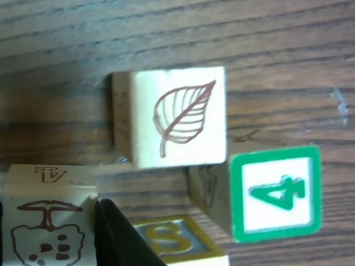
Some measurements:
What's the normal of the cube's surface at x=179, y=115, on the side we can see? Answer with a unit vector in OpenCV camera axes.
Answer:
x=0.37, y=0.17, z=-0.91
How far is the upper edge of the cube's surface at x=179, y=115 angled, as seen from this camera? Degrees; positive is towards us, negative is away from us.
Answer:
7
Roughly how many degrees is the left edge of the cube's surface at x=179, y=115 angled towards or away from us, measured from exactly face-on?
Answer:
towards us by 22 degrees
